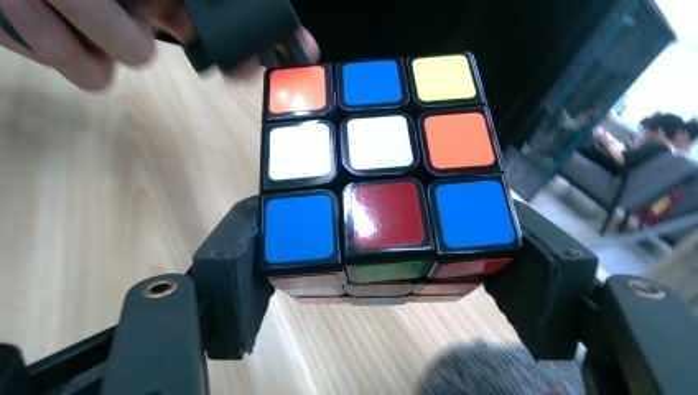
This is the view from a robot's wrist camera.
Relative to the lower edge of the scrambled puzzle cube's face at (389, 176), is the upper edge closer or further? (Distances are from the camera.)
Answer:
further
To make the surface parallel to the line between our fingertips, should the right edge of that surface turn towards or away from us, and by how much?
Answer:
turn it 4 degrees away from us
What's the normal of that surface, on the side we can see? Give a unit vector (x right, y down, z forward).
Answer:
x=-0.06, y=-0.39, z=-0.92
